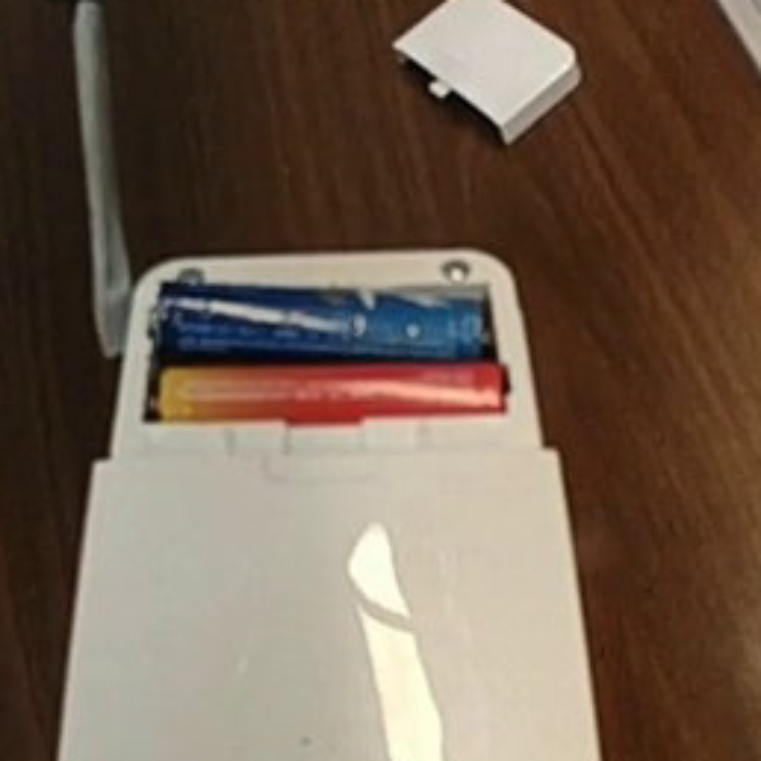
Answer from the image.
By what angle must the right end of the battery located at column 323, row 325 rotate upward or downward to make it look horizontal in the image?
turn it 2 degrees up
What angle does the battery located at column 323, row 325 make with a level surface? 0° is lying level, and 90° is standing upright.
21 degrees
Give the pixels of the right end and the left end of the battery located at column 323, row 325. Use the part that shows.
column 491, row 331 and column 154, row 321
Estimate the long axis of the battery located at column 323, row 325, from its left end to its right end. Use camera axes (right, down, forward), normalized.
x=1.00, y=0.03, z=0.02
